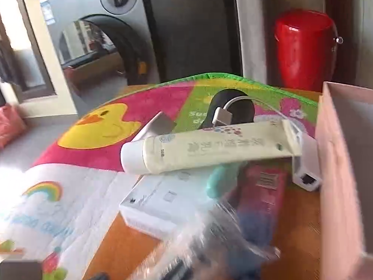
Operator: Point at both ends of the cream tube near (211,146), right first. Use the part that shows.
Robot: (302,134) and (121,163)
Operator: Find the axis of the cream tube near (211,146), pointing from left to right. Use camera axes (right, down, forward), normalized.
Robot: (0.97, -0.18, -0.14)
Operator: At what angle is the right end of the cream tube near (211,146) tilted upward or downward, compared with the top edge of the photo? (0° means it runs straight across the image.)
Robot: Up by 9 deg.
